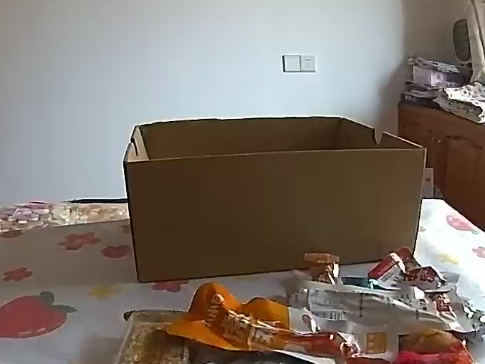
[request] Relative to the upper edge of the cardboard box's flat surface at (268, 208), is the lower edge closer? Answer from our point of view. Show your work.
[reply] Normal (right, down, forward): x=0.19, y=0.30, z=-0.93
Result: No
